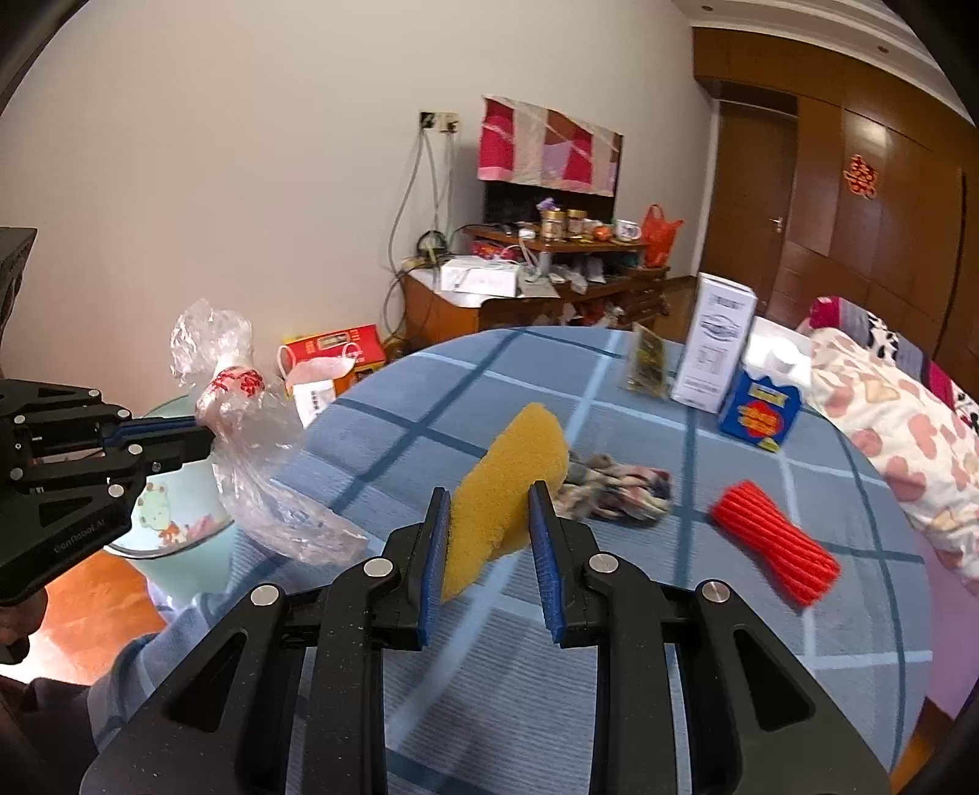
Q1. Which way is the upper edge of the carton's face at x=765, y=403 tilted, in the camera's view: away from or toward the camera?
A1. toward the camera

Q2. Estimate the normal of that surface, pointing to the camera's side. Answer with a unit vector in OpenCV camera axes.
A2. (-0.51, 0.41, -0.76)

